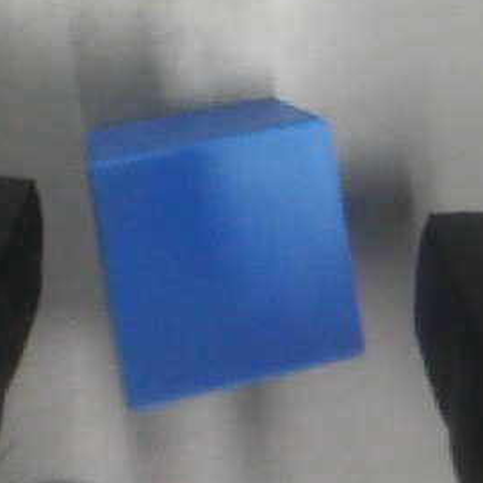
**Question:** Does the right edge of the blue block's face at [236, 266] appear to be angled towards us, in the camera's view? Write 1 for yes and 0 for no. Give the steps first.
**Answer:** Normal (right, down, forward): [0.22, 0.20, -0.95]
Result: 0

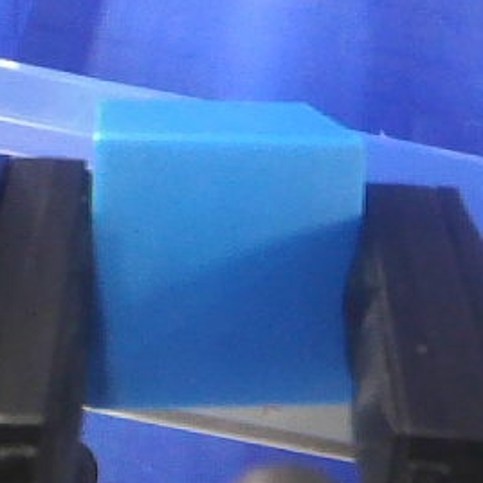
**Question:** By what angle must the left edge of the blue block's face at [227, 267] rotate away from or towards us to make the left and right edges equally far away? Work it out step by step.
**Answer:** Normal (right, down, forward): [0.11, 0.54, -0.84]
Result: Turn it away from us by 6°.

